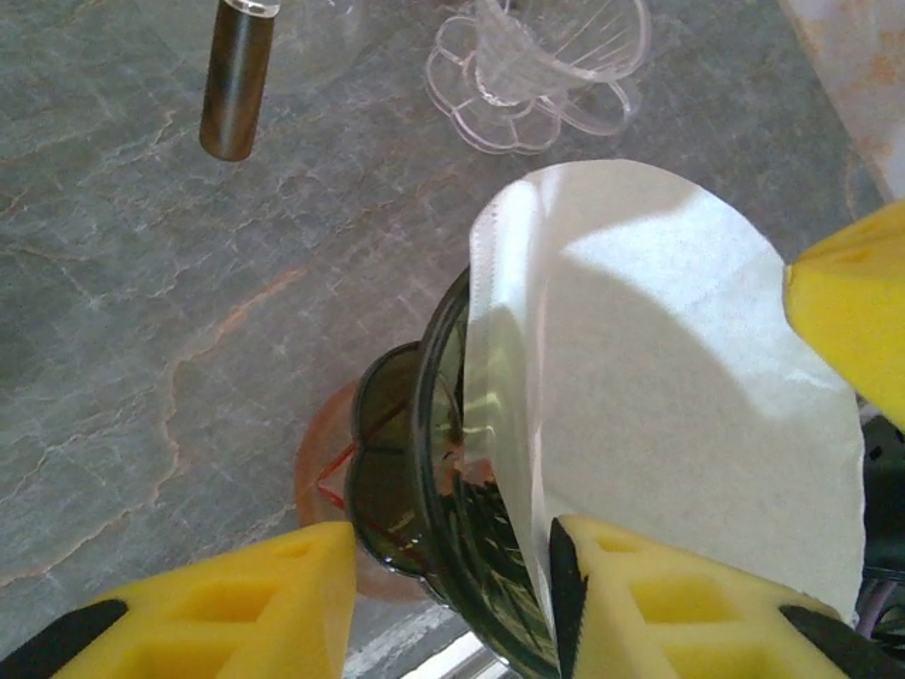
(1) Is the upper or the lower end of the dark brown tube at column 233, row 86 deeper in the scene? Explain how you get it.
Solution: Ends: upper column 247, row 7; lower column 221, row 159
Axis, lower to upper (right, down, forward): [0.40, -0.68, -0.61]
Result: The lower end
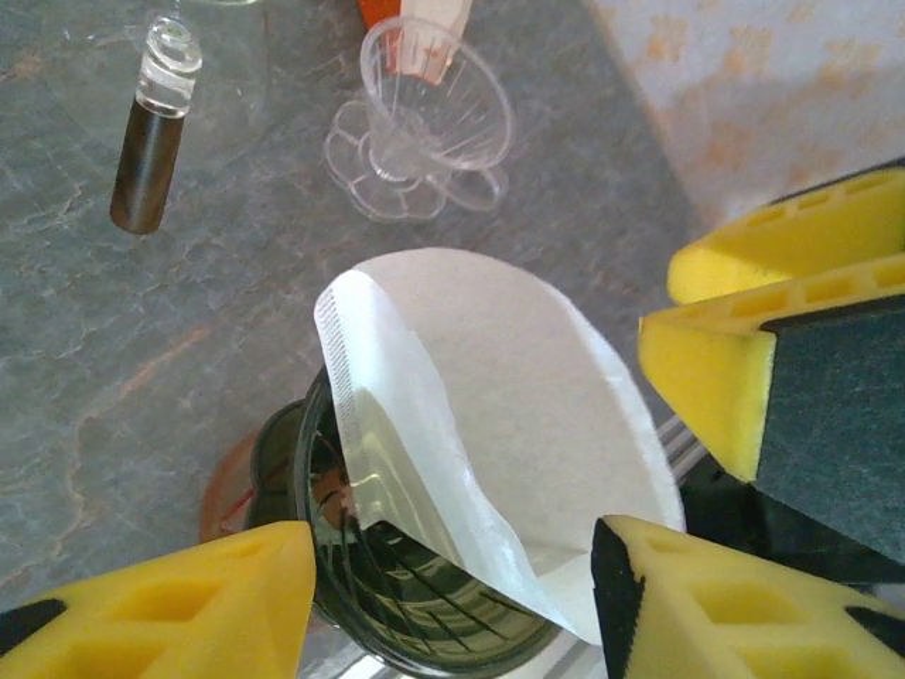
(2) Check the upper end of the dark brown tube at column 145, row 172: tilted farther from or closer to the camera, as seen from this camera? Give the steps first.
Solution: Ends: upper column 157, row 108; lower column 134, row 234
Axis, lower to upper (right, down, forward): [0.45, -0.73, -0.51]
Result: Closer to the camera
